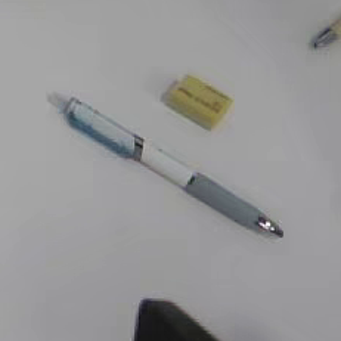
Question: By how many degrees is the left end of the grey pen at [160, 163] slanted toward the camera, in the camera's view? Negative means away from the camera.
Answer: -5

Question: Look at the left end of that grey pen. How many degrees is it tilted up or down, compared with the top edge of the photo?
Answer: up by 31 deg

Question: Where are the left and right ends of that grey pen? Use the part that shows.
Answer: [49, 96] and [282, 235]

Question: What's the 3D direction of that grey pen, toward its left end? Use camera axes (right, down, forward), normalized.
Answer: x=-0.85, y=-0.53, z=0.07

